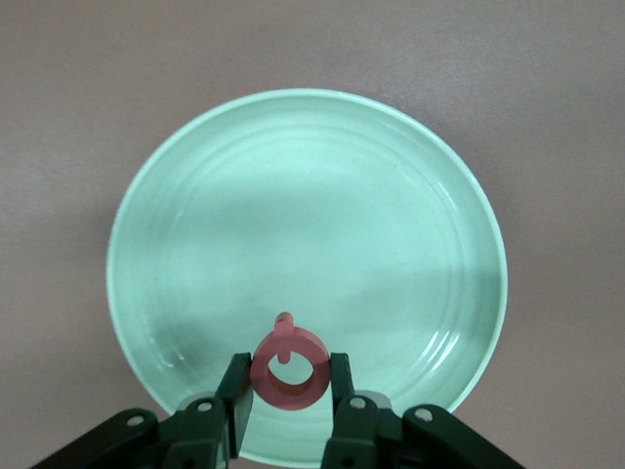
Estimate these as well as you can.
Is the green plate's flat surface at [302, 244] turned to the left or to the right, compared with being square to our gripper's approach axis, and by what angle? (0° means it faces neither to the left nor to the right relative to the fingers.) 3 degrees to the left
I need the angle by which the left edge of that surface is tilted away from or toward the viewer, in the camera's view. 4 degrees away from the viewer
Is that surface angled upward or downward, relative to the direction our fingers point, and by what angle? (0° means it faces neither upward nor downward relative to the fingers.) 6 degrees downward
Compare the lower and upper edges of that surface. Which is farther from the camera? the lower edge
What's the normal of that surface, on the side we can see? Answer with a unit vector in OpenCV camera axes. (-0.04, 0.21, -0.98)
